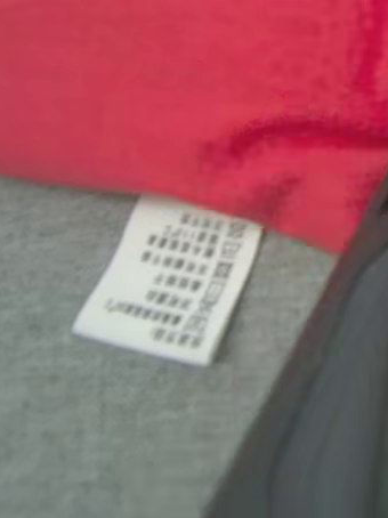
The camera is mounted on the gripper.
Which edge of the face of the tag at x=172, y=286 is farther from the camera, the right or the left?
Left.
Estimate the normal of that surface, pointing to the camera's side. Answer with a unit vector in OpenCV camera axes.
x=-0.55, y=-0.27, z=-0.79
